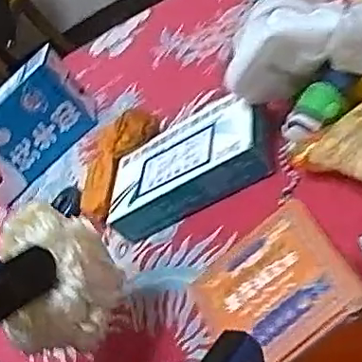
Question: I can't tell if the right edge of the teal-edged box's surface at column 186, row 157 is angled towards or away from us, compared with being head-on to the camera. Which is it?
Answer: Towards.

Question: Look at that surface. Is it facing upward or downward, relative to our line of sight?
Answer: Up.

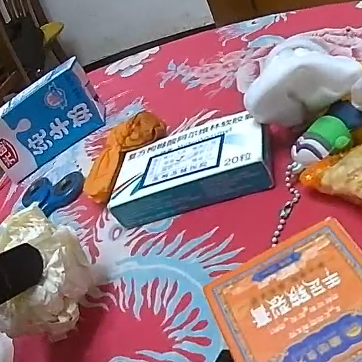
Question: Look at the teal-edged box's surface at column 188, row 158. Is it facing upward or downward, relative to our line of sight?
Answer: Up.

